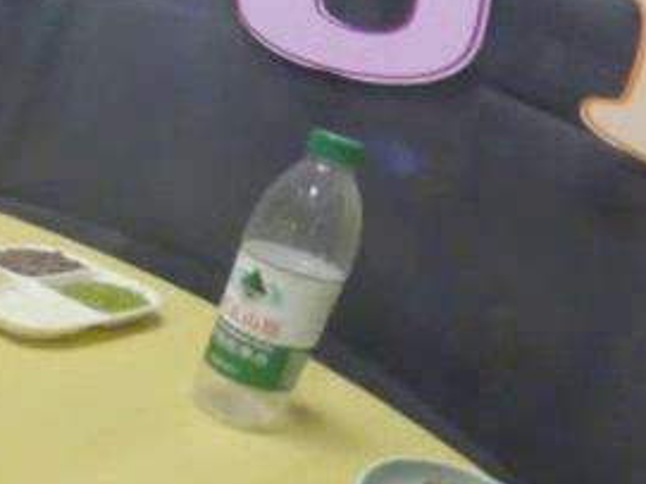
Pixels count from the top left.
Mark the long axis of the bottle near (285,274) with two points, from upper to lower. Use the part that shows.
(335,134) and (230,421)

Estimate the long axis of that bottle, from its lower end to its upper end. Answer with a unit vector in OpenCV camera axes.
(0.33, -0.94, -0.12)

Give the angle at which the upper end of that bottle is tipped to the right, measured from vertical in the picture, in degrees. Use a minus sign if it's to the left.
20

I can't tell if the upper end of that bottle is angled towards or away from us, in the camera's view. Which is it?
Towards

